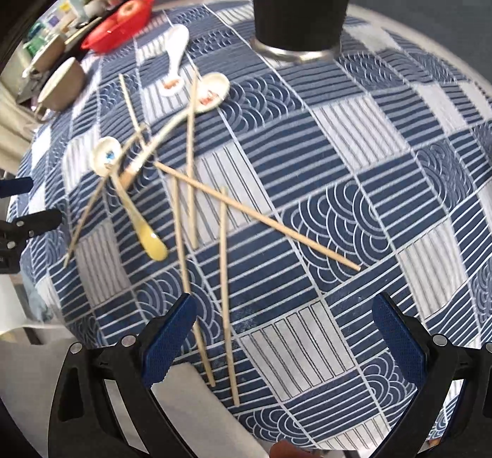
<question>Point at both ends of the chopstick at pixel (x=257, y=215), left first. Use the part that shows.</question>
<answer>(x=154, y=162) and (x=360, y=269)</answer>
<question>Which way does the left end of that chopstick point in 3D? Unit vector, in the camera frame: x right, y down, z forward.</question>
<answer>(-0.87, -0.46, 0.19)</answer>
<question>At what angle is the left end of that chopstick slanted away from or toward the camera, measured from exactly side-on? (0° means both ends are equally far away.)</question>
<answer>away by 14°</answer>
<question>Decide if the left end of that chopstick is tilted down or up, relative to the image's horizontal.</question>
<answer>up</answer>
